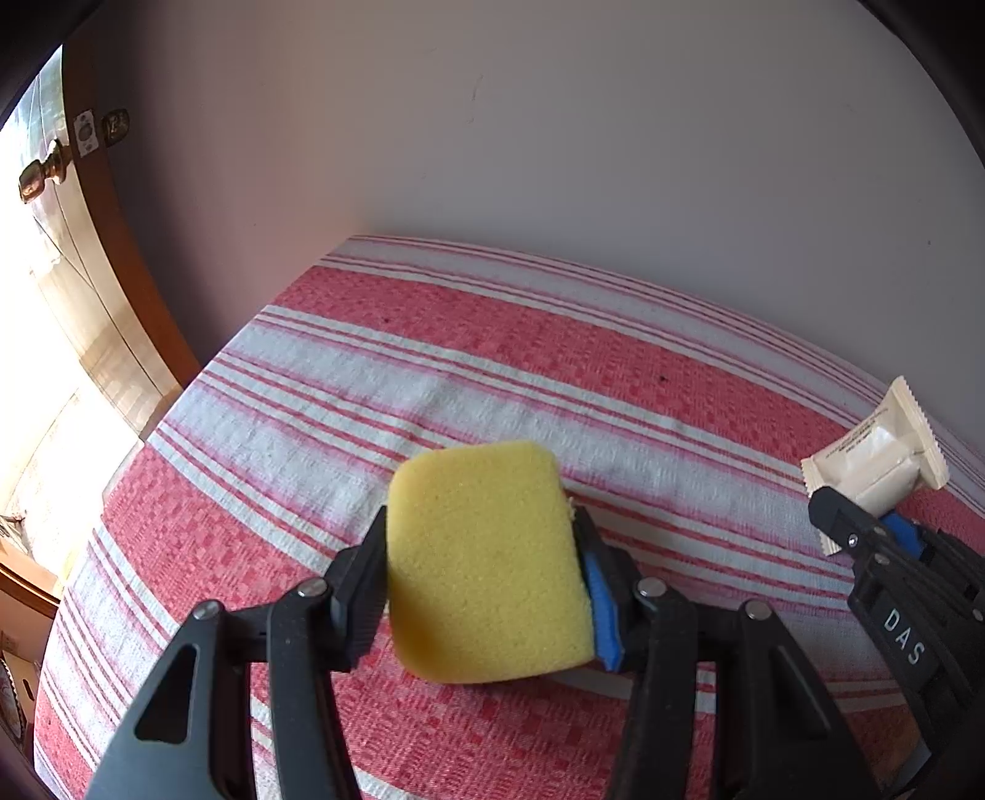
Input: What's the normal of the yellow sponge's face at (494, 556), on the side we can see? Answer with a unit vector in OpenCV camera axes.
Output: x=0.00, y=-0.63, z=-0.78
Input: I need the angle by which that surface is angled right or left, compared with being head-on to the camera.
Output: 0 degrees
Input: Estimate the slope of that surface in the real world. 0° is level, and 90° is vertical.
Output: 4 degrees
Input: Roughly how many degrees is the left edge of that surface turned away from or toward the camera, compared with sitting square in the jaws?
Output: 2 degrees away from the camera
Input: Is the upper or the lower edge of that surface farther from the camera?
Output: The upper edge
